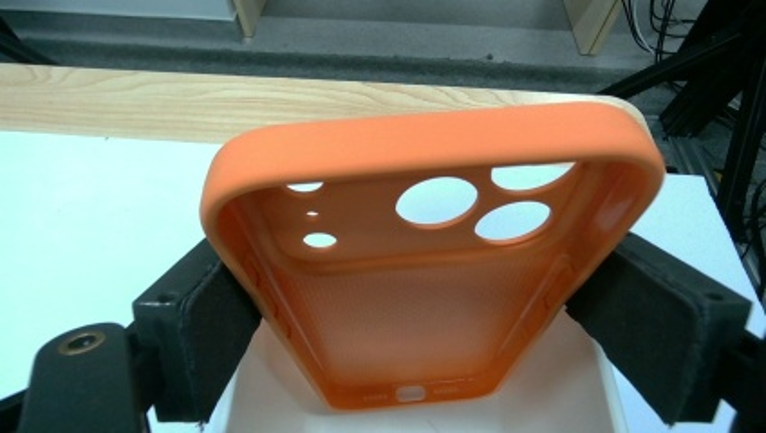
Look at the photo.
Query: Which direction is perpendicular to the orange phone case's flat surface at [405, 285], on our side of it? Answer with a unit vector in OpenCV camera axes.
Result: x=0.07, y=0.74, z=-0.66
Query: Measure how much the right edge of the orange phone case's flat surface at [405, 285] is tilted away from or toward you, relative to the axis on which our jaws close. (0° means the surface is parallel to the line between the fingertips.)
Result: away by 4 degrees
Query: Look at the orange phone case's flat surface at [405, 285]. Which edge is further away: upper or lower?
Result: lower
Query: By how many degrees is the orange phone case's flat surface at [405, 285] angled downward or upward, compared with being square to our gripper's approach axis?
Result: down by 30 degrees
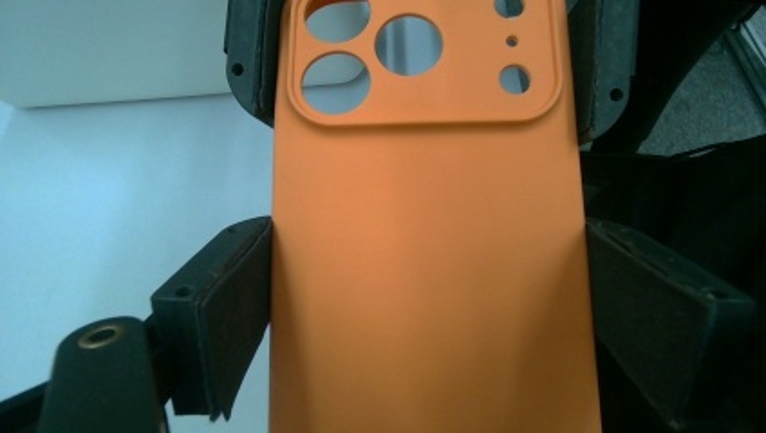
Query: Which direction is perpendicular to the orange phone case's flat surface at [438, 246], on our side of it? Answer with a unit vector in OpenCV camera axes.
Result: x=-0.02, y=-0.18, z=-0.98
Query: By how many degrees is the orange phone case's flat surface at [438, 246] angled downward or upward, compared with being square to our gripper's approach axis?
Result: up by 28 degrees
